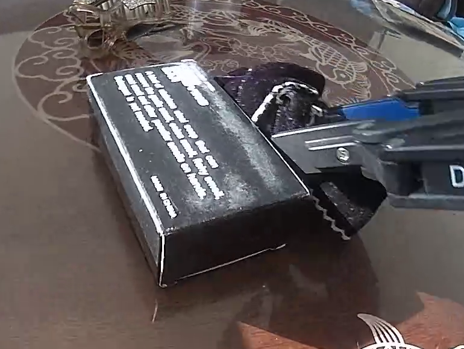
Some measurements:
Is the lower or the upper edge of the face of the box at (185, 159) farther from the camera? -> upper
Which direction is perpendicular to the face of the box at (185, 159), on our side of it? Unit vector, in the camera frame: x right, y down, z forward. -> (0.18, -0.69, -0.70)
